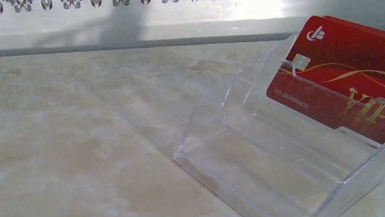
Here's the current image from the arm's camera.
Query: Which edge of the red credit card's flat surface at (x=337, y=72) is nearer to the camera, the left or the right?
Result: The right edge.
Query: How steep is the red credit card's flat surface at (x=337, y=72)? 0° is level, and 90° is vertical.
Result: 65°.
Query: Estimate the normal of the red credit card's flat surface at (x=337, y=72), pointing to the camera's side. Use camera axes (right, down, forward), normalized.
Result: x=-0.60, y=-0.06, z=-0.79
